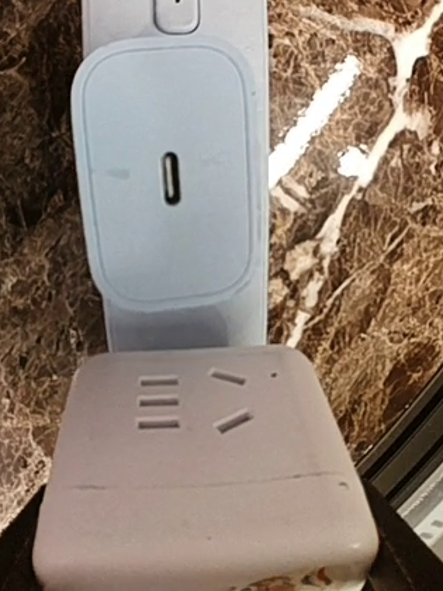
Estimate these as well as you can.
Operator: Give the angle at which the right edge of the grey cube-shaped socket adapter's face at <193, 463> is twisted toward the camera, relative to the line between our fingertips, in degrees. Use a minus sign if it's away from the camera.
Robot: -1
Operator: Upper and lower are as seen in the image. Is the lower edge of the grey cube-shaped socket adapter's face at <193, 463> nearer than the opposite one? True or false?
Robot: True
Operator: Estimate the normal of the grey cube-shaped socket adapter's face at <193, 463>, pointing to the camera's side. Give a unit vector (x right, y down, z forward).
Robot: (0.01, -0.88, -0.48)
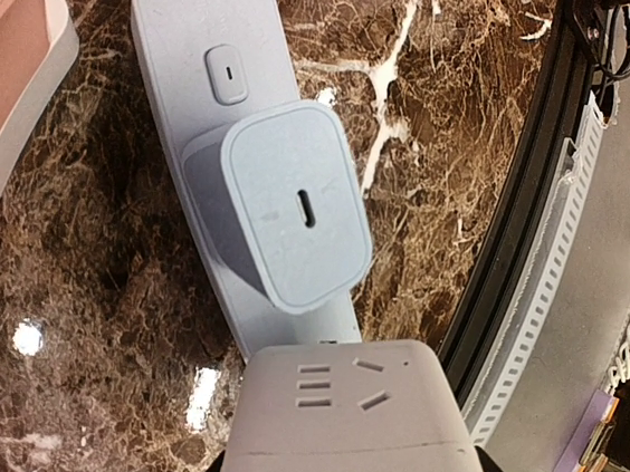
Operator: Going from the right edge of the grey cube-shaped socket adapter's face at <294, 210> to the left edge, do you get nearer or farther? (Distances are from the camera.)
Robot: Nearer
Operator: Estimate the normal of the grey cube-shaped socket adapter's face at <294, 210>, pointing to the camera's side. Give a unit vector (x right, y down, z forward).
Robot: (0.49, 0.14, -0.86)
